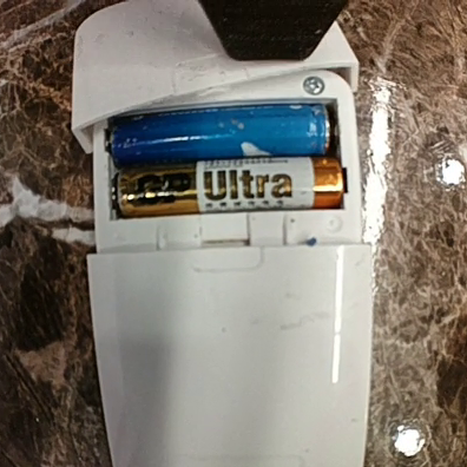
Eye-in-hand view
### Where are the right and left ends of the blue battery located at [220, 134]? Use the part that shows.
[332, 131] and [109, 144]

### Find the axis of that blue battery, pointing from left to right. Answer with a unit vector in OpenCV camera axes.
(1.00, -0.04, -0.04)

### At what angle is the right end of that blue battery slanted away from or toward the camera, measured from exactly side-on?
Toward by 4 degrees

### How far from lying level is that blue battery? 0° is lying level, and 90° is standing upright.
1 degree

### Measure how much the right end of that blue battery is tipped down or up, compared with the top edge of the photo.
Up by 3 degrees

